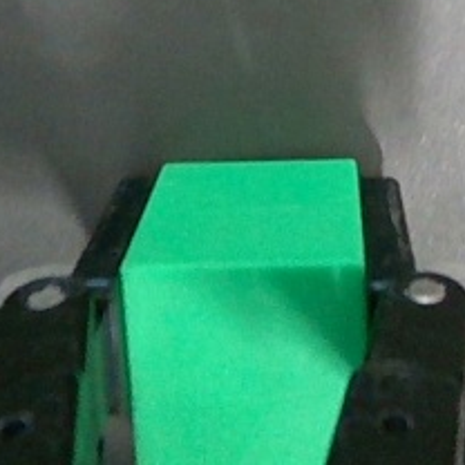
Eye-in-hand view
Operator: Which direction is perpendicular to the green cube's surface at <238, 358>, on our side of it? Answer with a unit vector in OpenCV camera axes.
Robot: x=-0.05, y=0.44, z=-0.90
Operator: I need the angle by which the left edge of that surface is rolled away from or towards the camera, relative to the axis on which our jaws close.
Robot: Towards by 2°.
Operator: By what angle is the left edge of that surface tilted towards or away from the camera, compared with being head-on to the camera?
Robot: Away by 3°.
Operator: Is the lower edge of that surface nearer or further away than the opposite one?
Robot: Further away.
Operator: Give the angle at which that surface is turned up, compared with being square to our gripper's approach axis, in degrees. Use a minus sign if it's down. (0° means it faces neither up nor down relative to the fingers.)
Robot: -3
